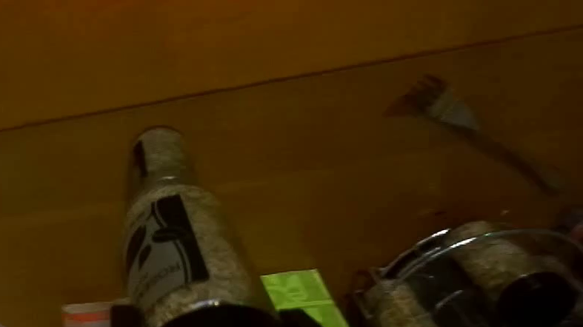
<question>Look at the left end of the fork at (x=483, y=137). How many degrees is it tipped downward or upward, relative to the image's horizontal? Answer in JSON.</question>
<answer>{"direction": "up", "degrees": 37}</answer>
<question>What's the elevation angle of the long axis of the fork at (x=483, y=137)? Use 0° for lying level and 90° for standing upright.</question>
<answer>1 deg</answer>
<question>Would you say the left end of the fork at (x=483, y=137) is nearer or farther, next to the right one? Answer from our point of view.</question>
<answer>nearer</answer>
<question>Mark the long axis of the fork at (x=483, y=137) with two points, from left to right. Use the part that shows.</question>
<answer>(x=414, y=86) and (x=557, y=192)</answer>
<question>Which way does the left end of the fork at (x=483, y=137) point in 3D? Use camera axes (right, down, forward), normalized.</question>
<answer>x=-0.73, y=-0.48, z=-0.49</answer>
